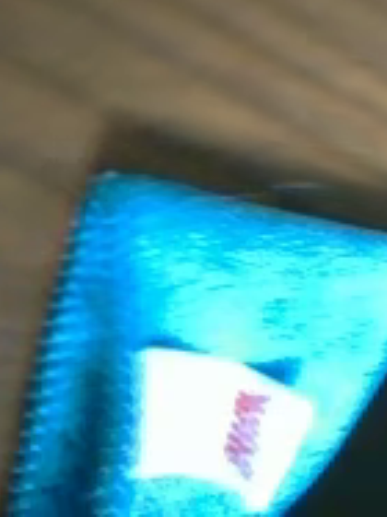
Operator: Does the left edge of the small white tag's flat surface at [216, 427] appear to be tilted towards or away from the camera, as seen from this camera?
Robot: towards
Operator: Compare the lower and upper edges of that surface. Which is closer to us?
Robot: upper
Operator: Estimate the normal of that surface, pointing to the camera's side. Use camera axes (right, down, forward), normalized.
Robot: (0.43, 0.22, -0.88)
